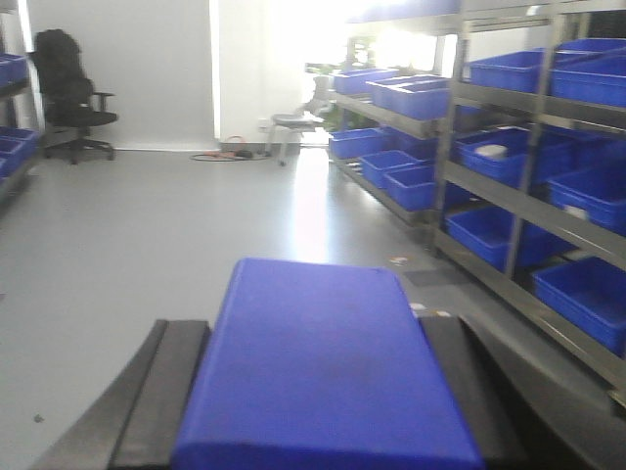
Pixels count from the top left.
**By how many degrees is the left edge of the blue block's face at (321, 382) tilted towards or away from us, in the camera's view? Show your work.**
Normal (right, down, forward): x=0.06, y=-0.90, z=-0.42
Result: Towards us by 6 deg

